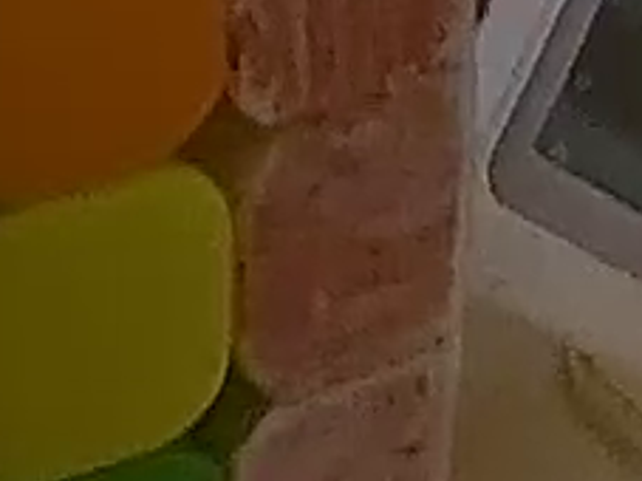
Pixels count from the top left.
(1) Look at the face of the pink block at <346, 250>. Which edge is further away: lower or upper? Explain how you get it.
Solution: Normal (right, down, forward): [0.53, 0.41, -0.75]
Result: The lower edge
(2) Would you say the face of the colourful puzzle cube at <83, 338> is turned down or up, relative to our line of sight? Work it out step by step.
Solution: Normal (right, down, forward): [0.53, 0.40, -0.74]
Result: Down
